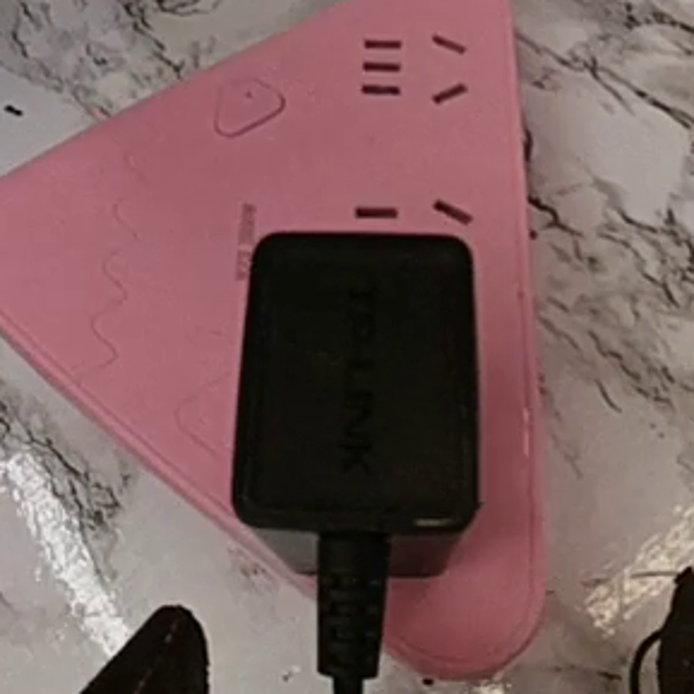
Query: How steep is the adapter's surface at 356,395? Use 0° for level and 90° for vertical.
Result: 9 degrees
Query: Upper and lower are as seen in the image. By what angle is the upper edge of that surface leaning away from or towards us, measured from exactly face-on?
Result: 19 degrees away
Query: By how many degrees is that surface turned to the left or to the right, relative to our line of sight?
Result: 4 degrees left
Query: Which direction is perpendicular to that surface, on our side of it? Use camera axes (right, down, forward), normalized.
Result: x=-0.07, y=-0.38, z=-0.92
